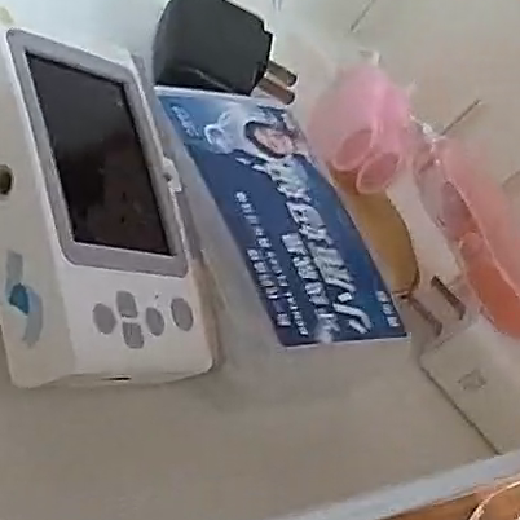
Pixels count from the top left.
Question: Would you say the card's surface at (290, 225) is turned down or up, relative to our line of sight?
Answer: up

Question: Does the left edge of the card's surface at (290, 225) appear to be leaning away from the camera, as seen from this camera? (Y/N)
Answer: N

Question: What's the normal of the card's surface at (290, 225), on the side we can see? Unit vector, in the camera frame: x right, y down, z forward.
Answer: x=0.56, y=-0.54, z=-0.63

